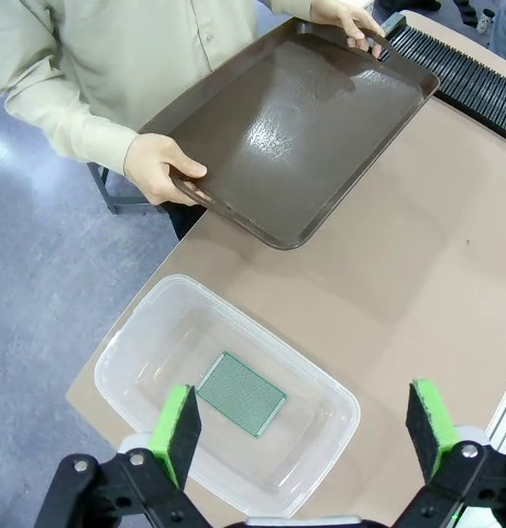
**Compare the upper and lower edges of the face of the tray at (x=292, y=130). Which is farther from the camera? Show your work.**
Normal (right, down, forward): (-0.13, -0.36, -0.93)
Result: the upper edge

